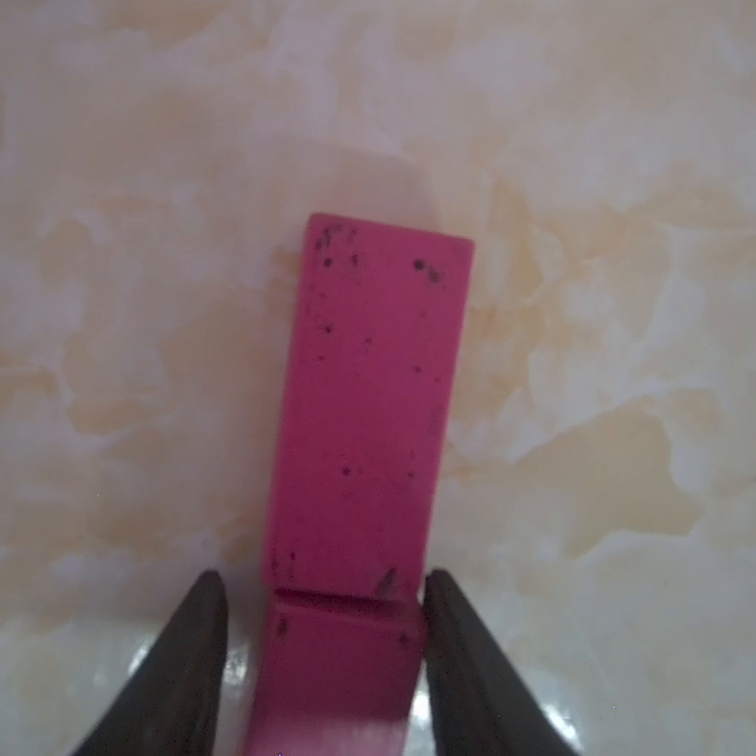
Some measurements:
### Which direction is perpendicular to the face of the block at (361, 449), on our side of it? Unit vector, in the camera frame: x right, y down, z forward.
(0.14, 0.17, -0.98)

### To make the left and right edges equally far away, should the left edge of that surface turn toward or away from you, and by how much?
Turn it away from me by 6 degrees.

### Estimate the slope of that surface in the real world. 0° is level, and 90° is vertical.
3 degrees.

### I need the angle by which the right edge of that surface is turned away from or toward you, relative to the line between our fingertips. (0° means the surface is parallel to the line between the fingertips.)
Away by 2 degrees.

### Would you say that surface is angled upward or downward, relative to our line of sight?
Down.

